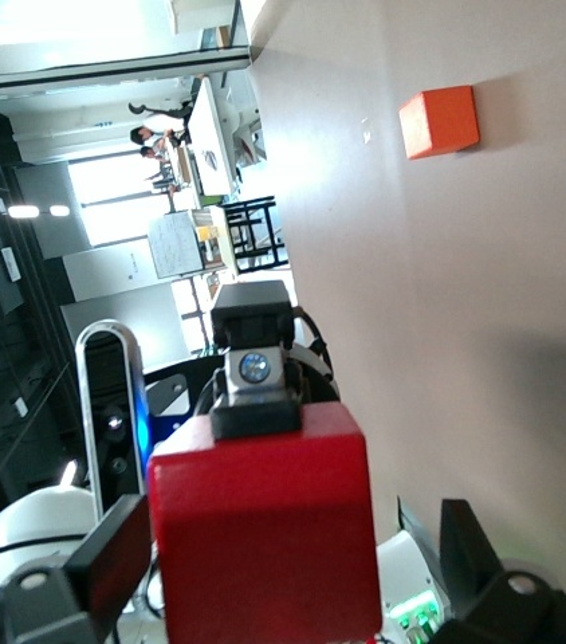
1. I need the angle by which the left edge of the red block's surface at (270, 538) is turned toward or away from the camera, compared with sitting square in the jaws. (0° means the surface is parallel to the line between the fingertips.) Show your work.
Normal (right, down, forward): (0.02, -0.04, -1.00)
Line between the fingertips: (1.00, -0.01, -0.09)
Result: Toward by 7 degrees.
